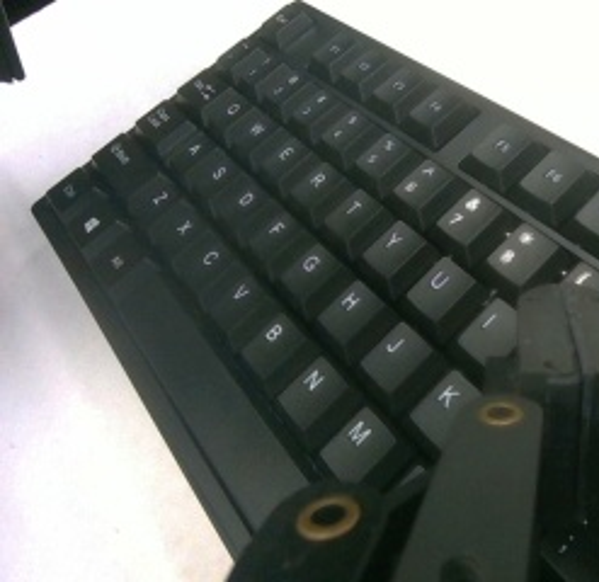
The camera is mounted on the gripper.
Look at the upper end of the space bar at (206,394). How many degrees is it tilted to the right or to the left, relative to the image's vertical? to the left by 32°
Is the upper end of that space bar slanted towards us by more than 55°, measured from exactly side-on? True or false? false
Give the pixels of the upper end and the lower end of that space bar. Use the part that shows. (129,271) and (279,511)
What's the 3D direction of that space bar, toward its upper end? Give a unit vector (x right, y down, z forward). (-0.45, -0.55, 0.70)
